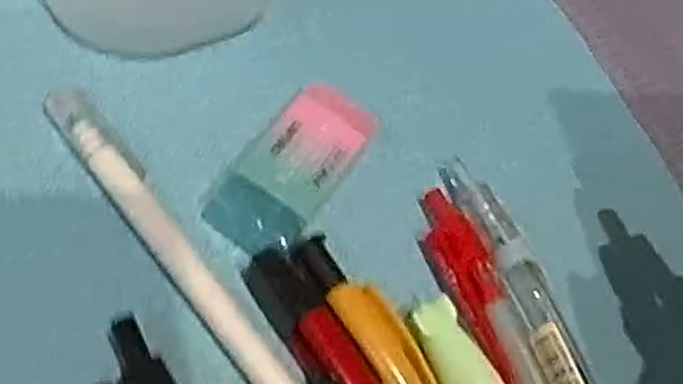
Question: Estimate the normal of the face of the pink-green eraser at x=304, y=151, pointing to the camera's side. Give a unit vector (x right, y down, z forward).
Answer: (0.36, -0.52, -0.77)

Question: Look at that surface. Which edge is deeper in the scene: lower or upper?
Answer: upper

